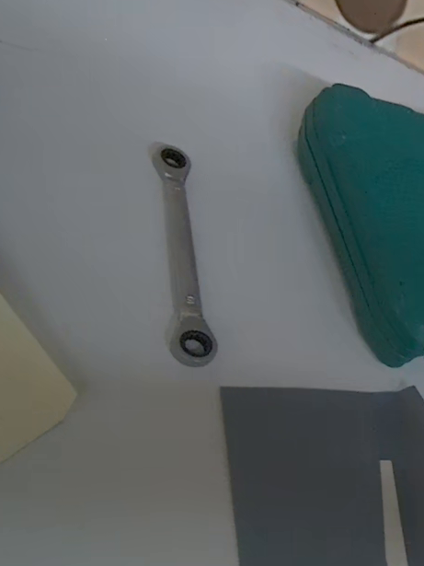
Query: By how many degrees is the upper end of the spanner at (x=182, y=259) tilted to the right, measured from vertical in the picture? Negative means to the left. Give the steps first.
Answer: Ends: upper (x=168, y=145); lower (x=194, y=366)
Result: -7
